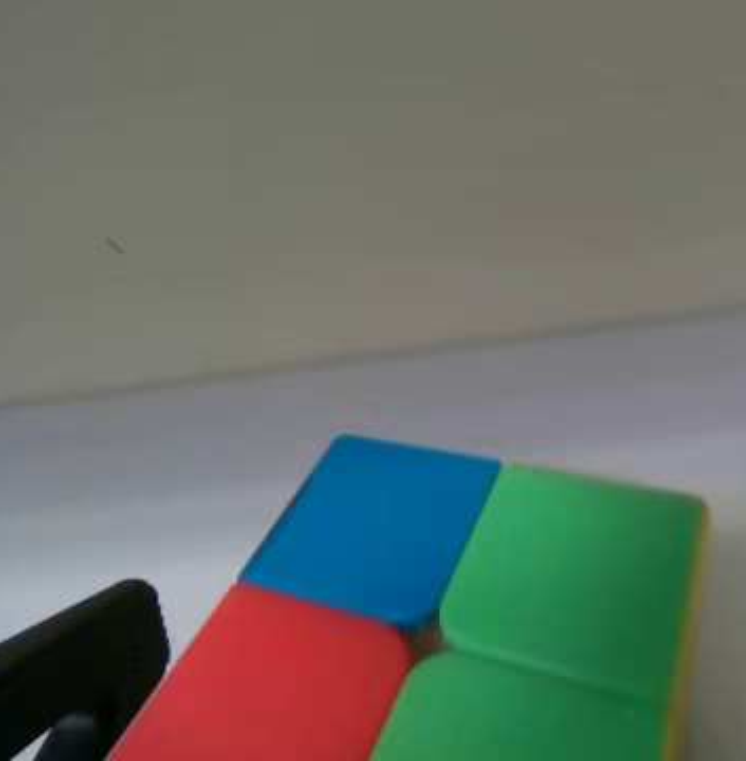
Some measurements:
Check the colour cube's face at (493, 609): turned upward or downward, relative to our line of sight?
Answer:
Up
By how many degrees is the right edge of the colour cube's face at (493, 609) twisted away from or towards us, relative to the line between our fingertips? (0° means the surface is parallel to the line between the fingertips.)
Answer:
3 degrees towards
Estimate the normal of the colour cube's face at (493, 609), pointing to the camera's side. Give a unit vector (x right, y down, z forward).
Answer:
[-0.15, -0.74, -0.65]
